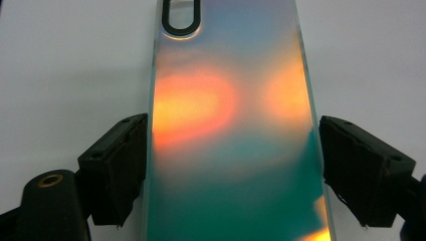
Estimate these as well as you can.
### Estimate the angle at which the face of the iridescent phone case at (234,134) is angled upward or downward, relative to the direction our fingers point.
Upward by 31 deg

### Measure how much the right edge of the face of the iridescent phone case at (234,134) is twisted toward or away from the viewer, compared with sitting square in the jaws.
Away from the viewer by 1 deg

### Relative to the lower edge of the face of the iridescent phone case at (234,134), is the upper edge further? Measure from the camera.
Yes

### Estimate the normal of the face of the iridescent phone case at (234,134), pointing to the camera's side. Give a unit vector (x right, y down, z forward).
[0.02, -0.24, -0.97]

